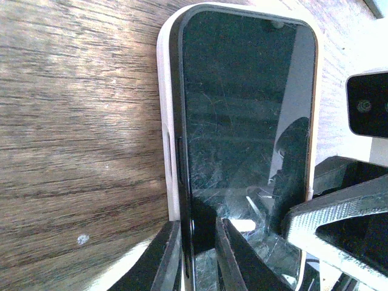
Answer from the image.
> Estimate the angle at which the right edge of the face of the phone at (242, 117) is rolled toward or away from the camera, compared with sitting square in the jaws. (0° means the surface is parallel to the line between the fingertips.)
30° away from the camera
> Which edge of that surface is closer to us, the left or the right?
the left edge
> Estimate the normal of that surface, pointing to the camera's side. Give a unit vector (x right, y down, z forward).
(0.48, 0.16, -0.86)
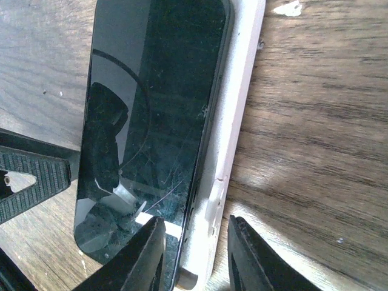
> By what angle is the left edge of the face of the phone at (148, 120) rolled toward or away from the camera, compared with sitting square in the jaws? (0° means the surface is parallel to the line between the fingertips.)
26° away from the camera
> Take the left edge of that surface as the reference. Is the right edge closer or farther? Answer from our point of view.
closer
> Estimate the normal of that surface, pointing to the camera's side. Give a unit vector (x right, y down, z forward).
(-0.44, 0.11, -0.89)
